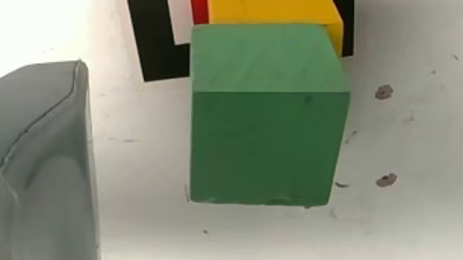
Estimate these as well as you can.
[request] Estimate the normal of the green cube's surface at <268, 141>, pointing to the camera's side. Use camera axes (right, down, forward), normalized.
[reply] x=0.06, y=0.57, z=-0.82
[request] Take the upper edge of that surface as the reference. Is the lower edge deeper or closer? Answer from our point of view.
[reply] deeper
